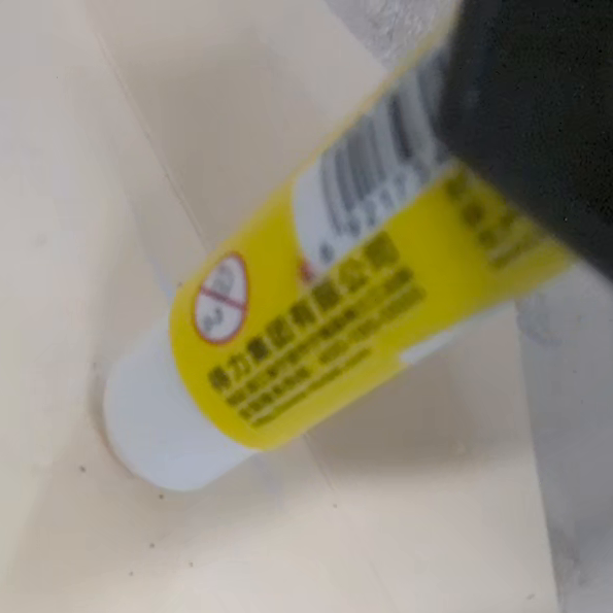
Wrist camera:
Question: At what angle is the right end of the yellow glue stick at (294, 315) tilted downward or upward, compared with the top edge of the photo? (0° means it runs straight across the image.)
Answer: up by 39°

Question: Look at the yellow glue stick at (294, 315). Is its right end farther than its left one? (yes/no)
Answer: no

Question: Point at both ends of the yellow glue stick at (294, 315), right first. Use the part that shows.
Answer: (512, 138) and (119, 458)

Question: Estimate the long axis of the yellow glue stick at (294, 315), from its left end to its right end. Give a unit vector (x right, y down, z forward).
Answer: [0.70, -0.49, -0.52]

